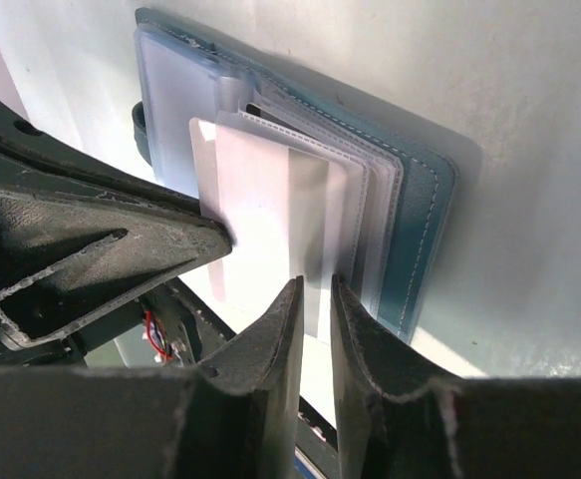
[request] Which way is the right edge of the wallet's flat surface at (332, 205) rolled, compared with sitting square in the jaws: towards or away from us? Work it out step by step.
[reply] Normal (right, down, forward): (-0.52, 0.49, -0.70)
Line between the fingertips: (1.00, 0.00, -0.07)
Result: towards
